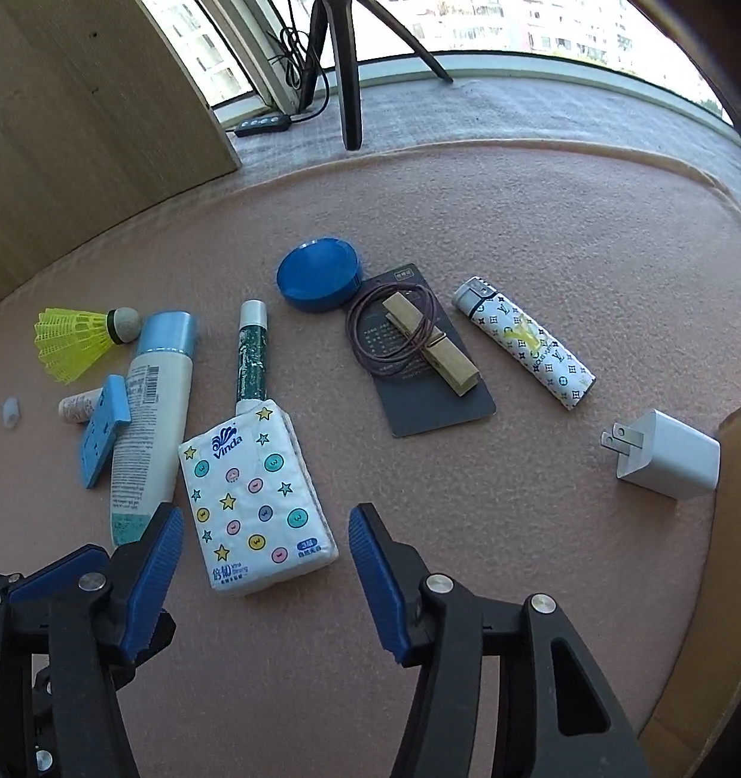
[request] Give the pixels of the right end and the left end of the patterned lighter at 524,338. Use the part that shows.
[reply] 582,399 and 461,283
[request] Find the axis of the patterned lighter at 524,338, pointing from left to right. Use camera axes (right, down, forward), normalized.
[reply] [0.61, 0.68, -0.40]
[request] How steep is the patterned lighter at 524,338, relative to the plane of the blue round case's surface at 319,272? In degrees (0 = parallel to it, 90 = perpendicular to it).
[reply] 0 degrees
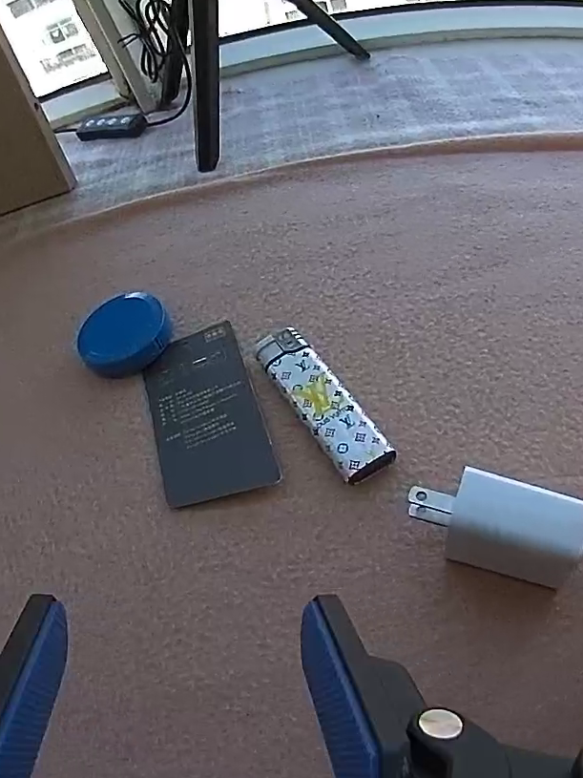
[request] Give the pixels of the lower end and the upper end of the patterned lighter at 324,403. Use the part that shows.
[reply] 376,474 and 269,334
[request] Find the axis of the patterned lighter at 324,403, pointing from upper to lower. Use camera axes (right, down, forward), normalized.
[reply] [0.48, 0.65, -0.59]
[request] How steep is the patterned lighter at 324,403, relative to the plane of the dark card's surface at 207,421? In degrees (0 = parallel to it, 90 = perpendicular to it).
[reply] 1 degree
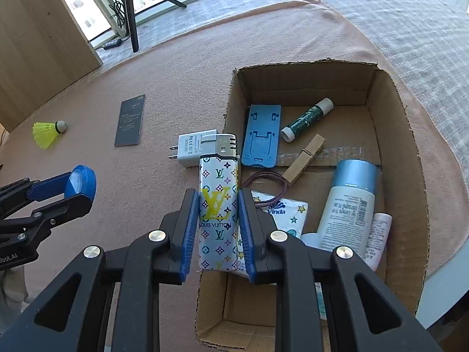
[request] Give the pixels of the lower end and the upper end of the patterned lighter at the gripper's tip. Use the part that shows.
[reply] 215,270 and 219,133
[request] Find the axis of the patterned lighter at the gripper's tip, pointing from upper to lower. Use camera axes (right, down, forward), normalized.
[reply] [-0.01, 1.00, -0.09]
